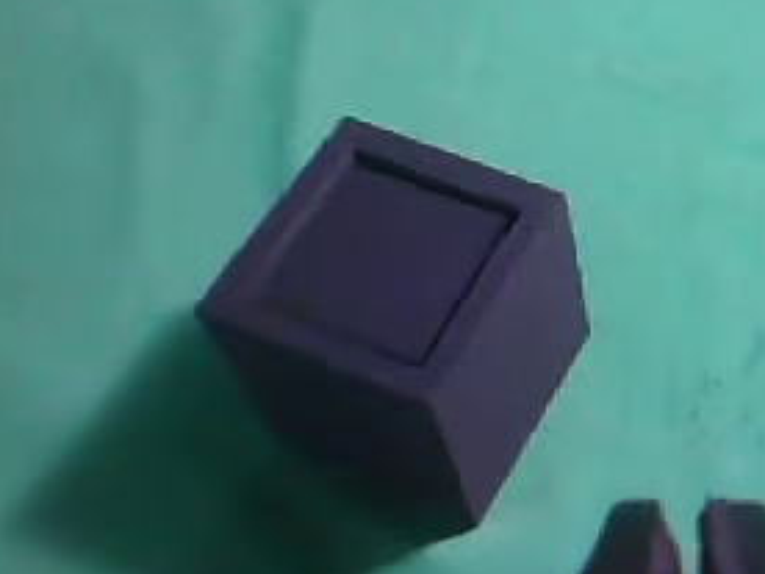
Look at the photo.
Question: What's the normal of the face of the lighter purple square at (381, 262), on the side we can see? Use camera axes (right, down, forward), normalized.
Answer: [-0.20, -0.56, -0.80]

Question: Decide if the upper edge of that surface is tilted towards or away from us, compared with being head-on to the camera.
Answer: away

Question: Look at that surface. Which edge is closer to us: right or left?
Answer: right

